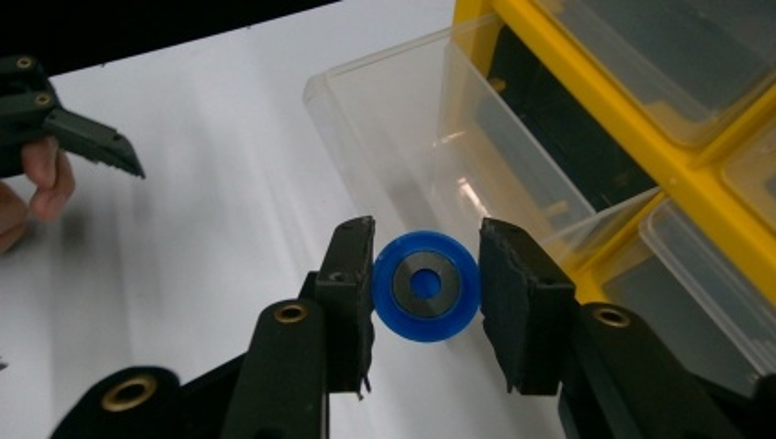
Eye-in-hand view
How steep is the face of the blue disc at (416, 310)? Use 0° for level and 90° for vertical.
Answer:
27 degrees.
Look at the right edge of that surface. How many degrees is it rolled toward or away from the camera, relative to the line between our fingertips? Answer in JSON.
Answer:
{"direction": "toward", "degrees": 3}
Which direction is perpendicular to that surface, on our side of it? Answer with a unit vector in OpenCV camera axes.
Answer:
x=-0.04, y=-0.05, z=-1.00
